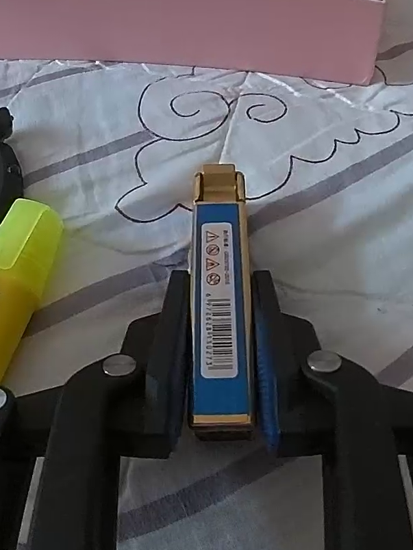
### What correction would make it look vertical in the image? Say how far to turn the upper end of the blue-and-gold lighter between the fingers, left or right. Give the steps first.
Ends: upper (218, 164); lower (223, 437)
Result: Turn it 1 deg right.

